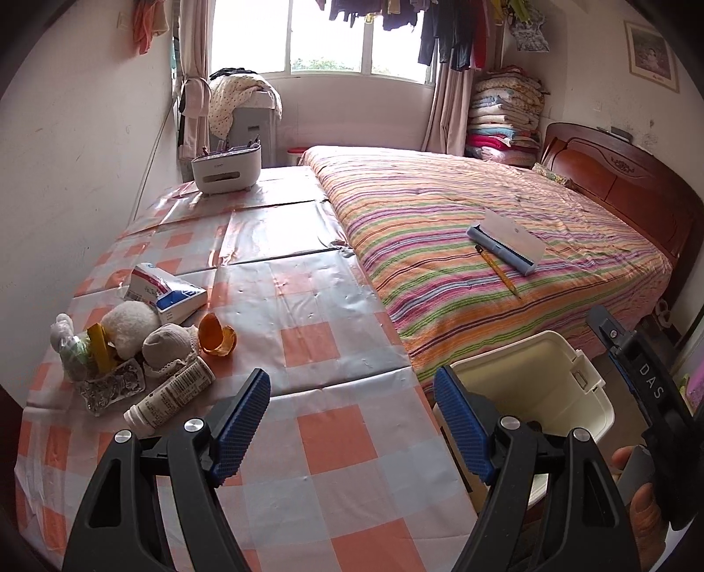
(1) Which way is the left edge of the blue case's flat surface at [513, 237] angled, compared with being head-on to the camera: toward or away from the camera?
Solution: away from the camera
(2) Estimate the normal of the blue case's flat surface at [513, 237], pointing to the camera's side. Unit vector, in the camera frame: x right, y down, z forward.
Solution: (-0.79, -0.07, -0.61)
